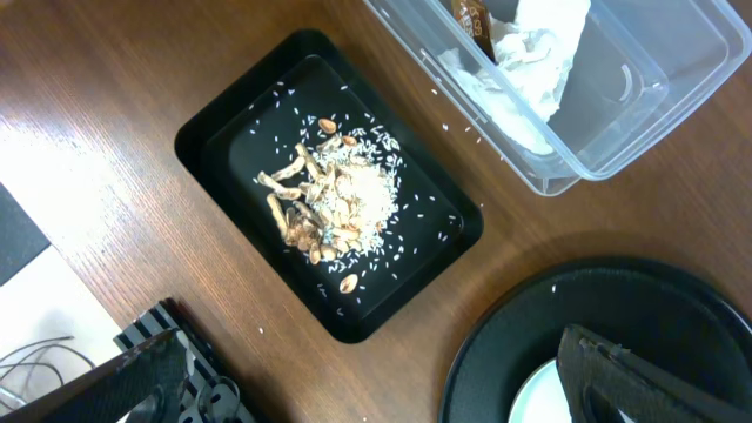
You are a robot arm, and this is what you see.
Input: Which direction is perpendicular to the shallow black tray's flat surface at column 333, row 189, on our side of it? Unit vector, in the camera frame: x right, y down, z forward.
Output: (0.01, -0.02, -1.00)
